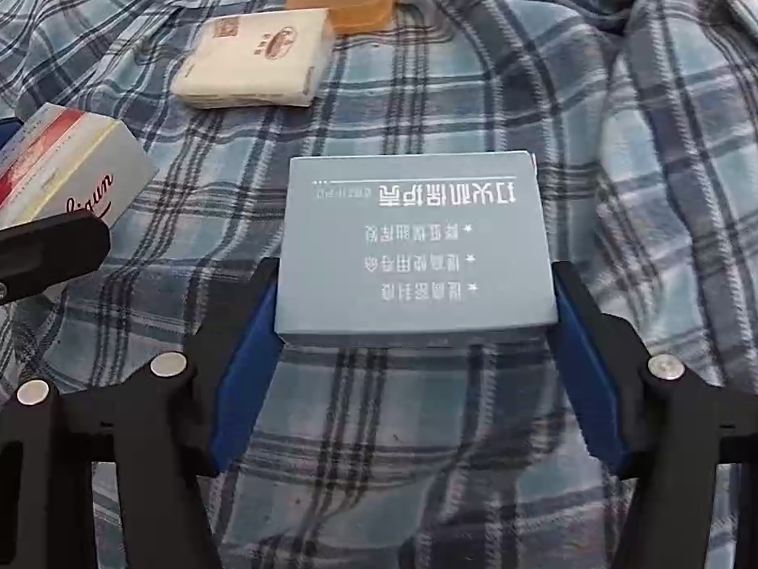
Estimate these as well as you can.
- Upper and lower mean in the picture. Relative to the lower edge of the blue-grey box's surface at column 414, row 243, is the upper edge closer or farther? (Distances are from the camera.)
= farther
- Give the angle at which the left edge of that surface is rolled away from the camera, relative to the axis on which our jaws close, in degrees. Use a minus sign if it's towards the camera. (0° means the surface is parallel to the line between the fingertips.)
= 1
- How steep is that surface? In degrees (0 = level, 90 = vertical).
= 8°
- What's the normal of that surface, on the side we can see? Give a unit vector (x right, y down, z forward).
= [-0.08, -0.32, -0.94]
